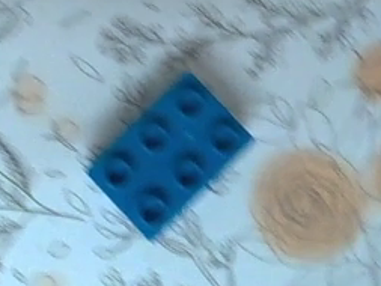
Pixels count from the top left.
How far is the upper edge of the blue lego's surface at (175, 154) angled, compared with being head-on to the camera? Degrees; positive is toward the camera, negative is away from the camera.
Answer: 7
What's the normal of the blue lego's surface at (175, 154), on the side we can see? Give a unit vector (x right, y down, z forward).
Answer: x=0.11, y=0.10, z=-0.99
